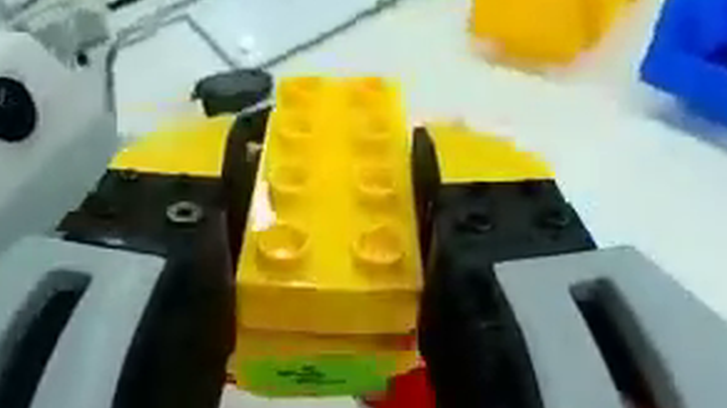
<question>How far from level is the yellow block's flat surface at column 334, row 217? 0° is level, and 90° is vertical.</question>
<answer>18 deg</answer>
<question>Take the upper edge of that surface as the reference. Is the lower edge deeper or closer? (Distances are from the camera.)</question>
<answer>Closer</answer>
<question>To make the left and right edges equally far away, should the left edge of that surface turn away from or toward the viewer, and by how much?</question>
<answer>Turn it 3 deg away from the viewer</answer>
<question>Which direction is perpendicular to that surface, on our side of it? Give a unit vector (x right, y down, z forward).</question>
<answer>x=0.06, y=-0.74, z=-0.67</answer>
